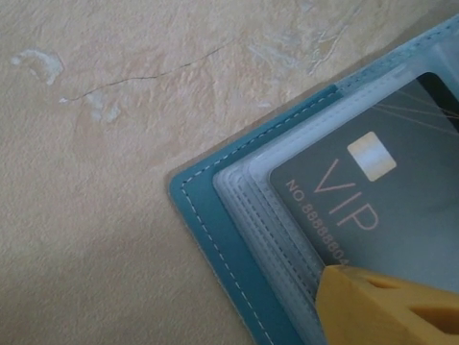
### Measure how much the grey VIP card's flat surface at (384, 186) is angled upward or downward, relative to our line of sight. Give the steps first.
Normal (right, down, forward): x=0.19, y=-0.06, z=-0.98
Result: Up by 2 degrees

